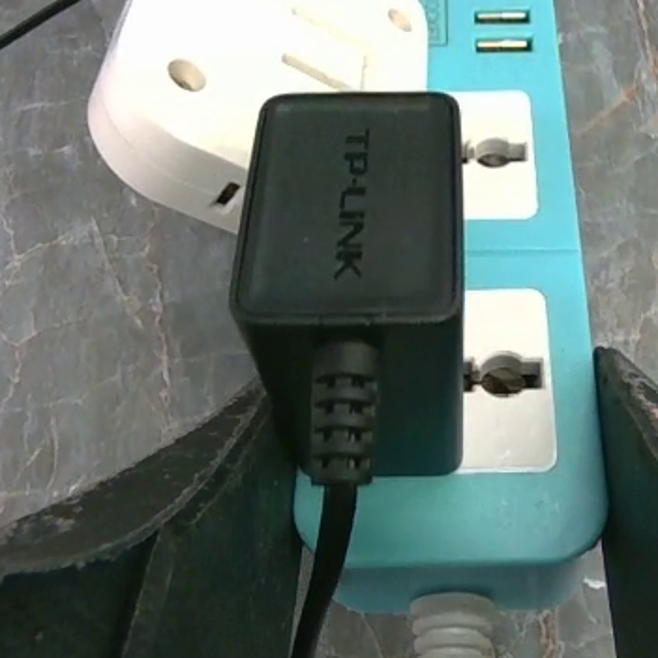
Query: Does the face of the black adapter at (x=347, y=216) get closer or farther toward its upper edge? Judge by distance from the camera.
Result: Farther.
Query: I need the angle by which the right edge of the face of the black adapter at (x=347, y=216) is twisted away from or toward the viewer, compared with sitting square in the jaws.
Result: 0°.
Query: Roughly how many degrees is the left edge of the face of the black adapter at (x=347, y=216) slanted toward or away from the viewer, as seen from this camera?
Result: Away by 8°.
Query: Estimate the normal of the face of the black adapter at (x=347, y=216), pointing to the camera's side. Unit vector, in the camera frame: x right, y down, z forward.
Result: (-0.14, -0.37, -0.92)
